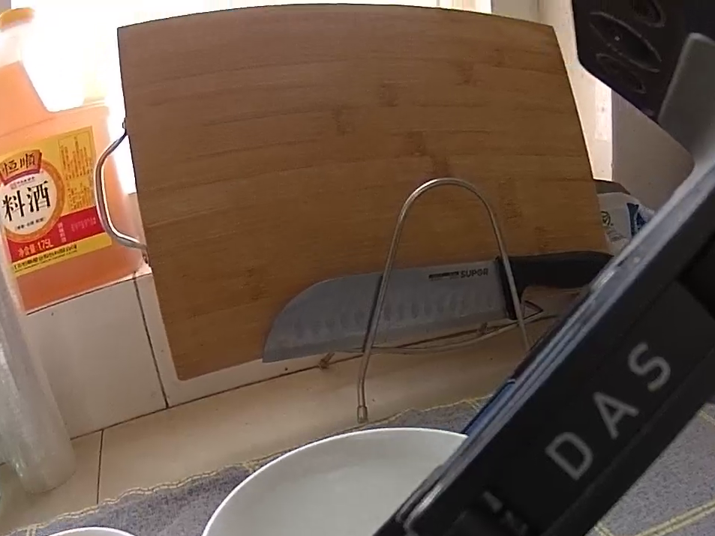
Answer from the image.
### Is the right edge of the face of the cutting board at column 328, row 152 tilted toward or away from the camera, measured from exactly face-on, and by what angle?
19° away

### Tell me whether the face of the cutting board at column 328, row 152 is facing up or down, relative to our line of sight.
up

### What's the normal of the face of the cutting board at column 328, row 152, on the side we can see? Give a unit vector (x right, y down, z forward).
(0.35, -0.13, -0.93)

